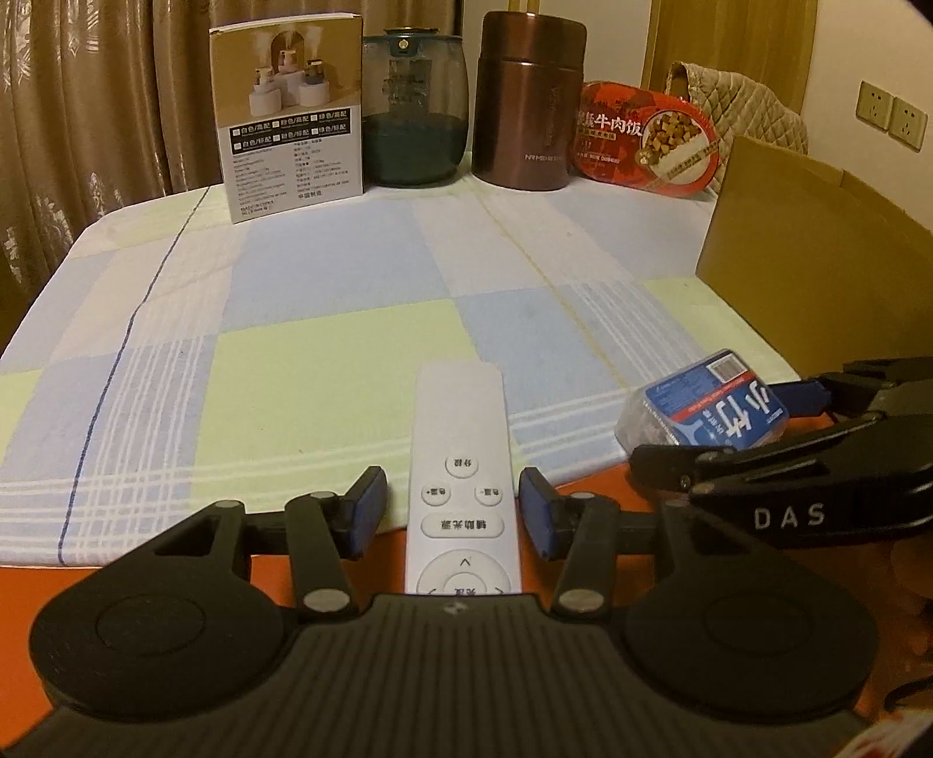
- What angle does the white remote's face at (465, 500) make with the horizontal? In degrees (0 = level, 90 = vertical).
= 2°
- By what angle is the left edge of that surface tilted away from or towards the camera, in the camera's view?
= Towards by 3°
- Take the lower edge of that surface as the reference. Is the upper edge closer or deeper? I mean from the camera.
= Deeper
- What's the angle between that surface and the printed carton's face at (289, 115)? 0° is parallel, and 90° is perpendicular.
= 90°
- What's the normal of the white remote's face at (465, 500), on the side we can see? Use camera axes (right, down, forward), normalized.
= [0.04, -0.71, -0.70]
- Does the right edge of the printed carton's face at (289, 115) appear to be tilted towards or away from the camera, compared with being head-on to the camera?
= Away
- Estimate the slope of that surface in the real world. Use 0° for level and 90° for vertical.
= 89°
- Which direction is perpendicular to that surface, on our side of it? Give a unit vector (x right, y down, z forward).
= [0.50, 0.63, -0.60]
